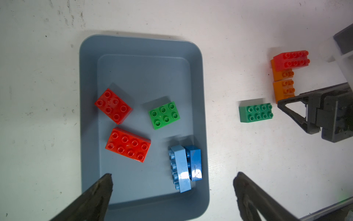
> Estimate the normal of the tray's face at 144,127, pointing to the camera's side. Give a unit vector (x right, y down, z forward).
x=0.22, y=-0.04, z=-0.97
